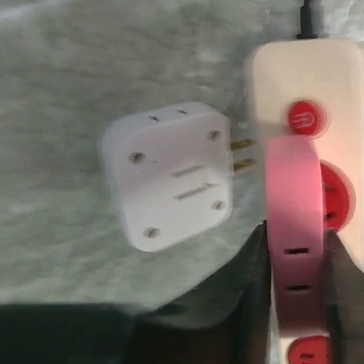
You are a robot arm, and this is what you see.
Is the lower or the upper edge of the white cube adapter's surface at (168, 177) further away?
Lower
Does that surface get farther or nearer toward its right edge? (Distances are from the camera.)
Farther
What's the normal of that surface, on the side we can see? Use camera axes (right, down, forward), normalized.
[0.46, 0.42, -0.78]
